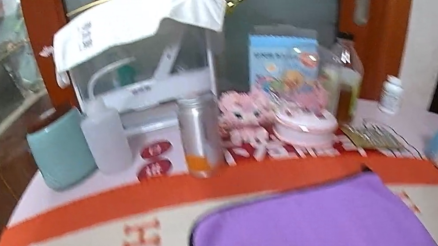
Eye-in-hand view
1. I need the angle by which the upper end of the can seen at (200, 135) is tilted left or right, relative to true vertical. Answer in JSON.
{"direction": "left", "degrees": 1}
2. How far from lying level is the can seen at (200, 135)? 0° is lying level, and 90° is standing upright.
81°
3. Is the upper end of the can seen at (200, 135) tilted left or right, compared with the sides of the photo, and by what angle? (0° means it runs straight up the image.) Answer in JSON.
{"direction": "left", "degrees": 9}
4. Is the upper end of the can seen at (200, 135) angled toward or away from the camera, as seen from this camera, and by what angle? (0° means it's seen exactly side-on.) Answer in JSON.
{"direction": "toward", "degrees": 18}
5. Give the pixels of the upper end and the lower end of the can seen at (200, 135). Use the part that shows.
(193, 94) and (207, 177)
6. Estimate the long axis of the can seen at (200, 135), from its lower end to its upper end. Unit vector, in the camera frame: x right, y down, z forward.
[-0.12, -0.96, -0.27]
